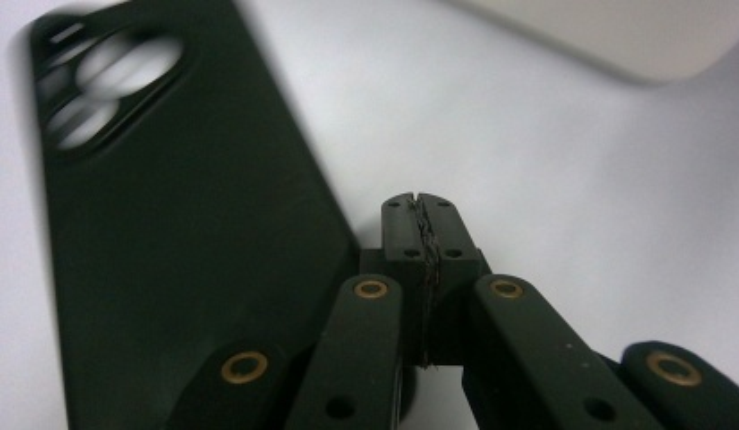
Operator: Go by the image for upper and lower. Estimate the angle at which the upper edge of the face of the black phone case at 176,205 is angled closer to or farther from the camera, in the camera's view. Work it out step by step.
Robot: Normal (right, down, forward): [-0.03, -0.33, -0.94]
Result: Farther by 23°.
